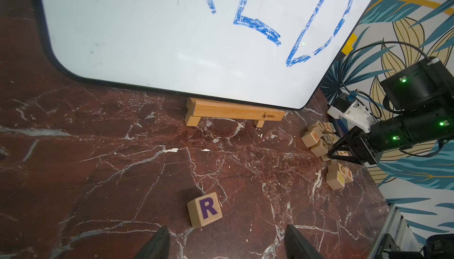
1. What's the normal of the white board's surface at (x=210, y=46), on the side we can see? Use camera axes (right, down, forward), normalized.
[0.48, 0.57, -0.66]
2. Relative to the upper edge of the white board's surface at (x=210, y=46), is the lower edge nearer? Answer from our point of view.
No
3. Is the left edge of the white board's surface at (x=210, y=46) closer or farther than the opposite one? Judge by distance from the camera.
Closer
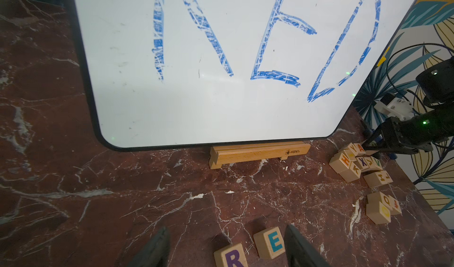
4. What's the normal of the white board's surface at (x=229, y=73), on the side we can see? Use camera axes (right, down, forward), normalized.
[0.40, 0.52, -0.75]
